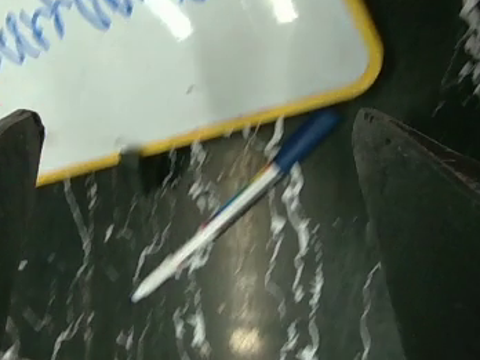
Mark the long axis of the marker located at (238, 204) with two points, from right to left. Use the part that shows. (336, 112) and (133, 302)
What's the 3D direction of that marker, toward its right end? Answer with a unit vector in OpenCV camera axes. x=0.69, y=-0.64, z=-0.35
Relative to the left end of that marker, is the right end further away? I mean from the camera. Nope
